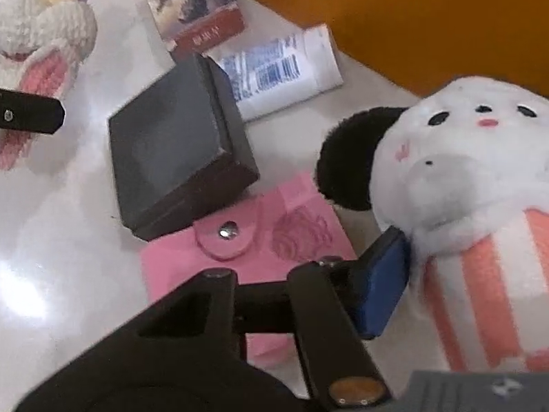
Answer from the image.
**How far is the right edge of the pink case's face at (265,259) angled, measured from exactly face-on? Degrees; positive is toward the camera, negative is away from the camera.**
19

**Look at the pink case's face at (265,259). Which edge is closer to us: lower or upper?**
lower

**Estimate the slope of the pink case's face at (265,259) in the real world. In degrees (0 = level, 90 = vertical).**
1 degree

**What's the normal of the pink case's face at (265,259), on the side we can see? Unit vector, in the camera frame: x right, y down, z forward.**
[-0.27, -0.46, -0.85]

